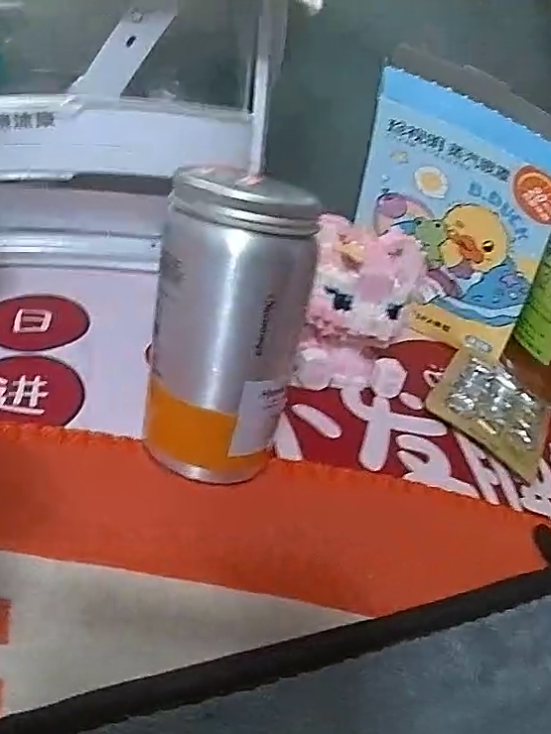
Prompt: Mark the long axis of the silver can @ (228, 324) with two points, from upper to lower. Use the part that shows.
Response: (245, 170) and (202, 480)

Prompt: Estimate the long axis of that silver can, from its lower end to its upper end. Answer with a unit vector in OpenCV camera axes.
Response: [0.22, -0.90, -0.39]

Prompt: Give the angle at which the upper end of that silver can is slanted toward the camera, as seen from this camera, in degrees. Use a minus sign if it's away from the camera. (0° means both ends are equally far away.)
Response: 21

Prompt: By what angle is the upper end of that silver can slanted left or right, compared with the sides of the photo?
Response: 8 degrees right

